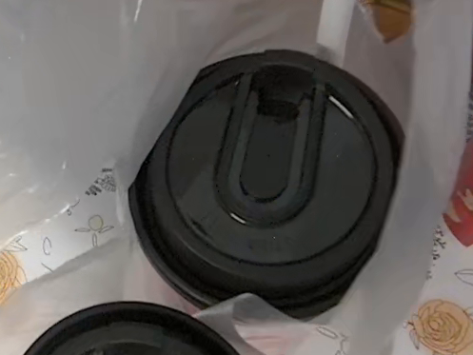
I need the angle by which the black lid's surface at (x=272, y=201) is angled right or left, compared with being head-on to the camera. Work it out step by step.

Normal (right, down, forward): (0.01, -0.31, -0.95)
Result: Right by 4 deg

